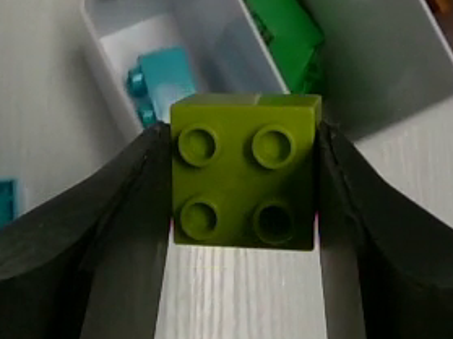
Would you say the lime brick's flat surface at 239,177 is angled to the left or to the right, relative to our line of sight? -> Left.
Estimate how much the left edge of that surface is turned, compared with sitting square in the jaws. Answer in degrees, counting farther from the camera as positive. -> 6
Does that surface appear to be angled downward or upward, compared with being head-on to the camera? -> Down.
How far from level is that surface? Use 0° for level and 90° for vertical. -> 25°.
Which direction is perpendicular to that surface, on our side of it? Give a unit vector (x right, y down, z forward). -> x=-0.17, y=0.15, z=-0.97
